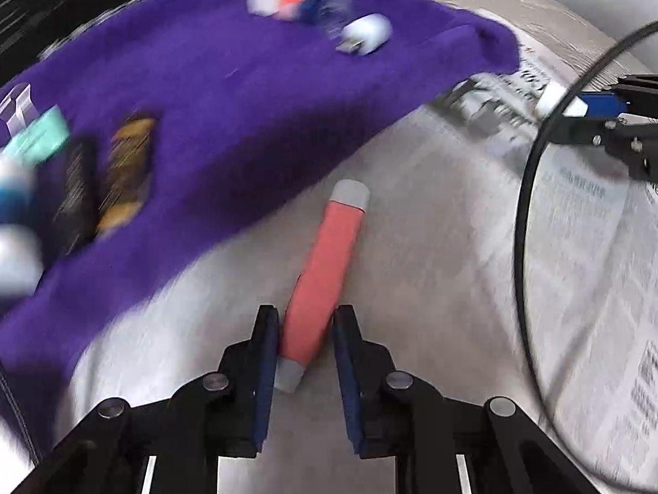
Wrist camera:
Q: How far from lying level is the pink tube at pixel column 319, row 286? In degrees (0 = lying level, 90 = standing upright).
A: 1°.
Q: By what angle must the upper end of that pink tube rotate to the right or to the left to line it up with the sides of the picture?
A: Turn it 20° left.
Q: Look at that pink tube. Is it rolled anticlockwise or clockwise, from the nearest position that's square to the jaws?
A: Clockwise.
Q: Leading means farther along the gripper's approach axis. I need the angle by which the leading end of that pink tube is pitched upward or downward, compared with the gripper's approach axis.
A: 48° up.
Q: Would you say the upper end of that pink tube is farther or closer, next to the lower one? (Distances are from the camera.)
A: Farther.
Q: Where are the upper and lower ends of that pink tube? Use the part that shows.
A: column 356, row 180 and column 279, row 391
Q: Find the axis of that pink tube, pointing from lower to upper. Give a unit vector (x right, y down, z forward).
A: [0.31, -0.86, 0.41]
